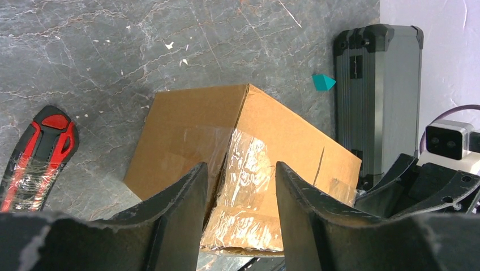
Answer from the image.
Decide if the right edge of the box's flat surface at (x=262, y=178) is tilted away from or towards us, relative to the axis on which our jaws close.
Away from us.
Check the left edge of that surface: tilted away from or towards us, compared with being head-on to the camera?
Towards us.
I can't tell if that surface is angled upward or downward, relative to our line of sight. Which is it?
Downward.
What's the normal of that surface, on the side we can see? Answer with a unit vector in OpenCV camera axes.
(0.61, 0.10, -0.78)
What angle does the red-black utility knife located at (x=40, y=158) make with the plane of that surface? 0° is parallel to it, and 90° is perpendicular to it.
2°.
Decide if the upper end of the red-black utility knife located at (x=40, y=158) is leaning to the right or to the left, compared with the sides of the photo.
To the right.
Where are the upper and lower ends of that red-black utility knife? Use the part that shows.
(x=64, y=109) and (x=13, y=213)
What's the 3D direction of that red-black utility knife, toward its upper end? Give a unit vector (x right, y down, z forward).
(0.31, -0.93, 0.18)
